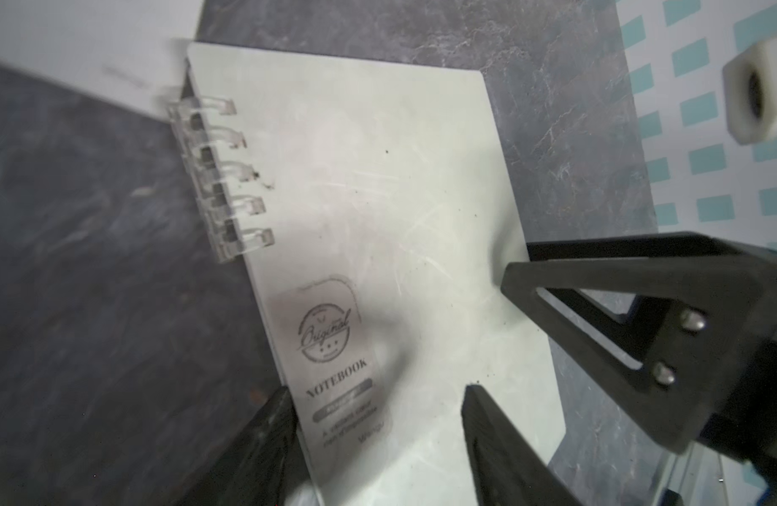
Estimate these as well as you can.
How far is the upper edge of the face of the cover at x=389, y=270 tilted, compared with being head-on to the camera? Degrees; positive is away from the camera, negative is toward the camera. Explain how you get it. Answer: Normal (right, down, forward): (0.58, -0.05, -0.81)
Result: 0
